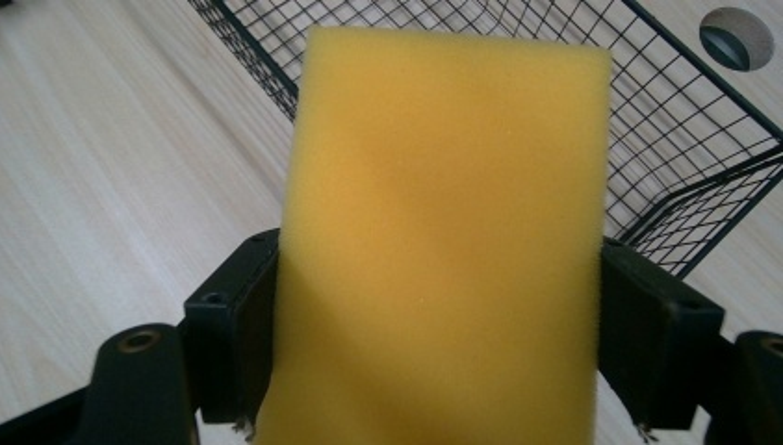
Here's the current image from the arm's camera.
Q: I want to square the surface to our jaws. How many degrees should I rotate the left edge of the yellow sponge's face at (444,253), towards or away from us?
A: Turn it 2° towards us
